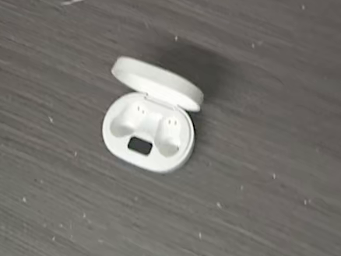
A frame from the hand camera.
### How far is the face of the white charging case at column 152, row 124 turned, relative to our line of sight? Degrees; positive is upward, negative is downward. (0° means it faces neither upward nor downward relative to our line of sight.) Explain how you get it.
Normal (right, down, forward): x=-0.19, y=-0.33, z=-0.93
Result: 20

